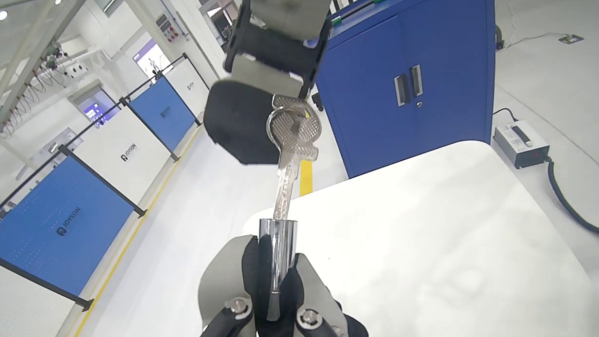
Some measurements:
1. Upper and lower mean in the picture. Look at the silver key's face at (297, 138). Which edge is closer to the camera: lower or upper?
Lower.
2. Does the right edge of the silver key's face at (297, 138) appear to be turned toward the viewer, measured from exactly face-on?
No.
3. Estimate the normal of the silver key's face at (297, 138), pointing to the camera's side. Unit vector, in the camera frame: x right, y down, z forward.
x=0.30, y=-0.09, z=-0.95
